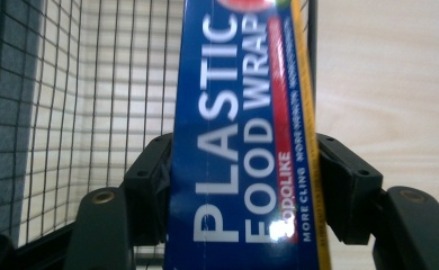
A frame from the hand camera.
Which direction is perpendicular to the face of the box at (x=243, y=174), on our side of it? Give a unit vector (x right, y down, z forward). [-0.03, -0.29, -0.96]
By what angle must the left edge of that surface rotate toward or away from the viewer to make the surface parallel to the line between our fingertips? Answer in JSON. {"turn": "toward", "degrees": 2}
